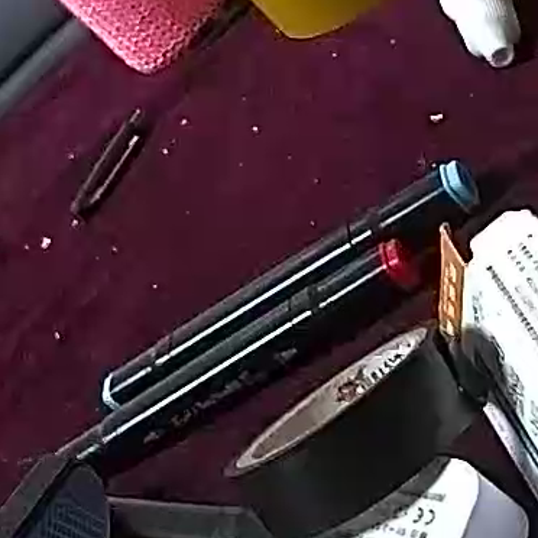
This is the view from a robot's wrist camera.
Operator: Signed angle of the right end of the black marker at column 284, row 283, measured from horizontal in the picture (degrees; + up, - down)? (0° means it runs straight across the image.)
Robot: 31
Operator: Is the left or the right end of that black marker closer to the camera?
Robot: right
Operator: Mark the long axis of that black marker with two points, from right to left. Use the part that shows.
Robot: column 469, row 171 and column 100, row 395
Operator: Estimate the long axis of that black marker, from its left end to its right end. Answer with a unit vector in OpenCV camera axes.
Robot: x=0.76, y=-0.47, z=-0.45
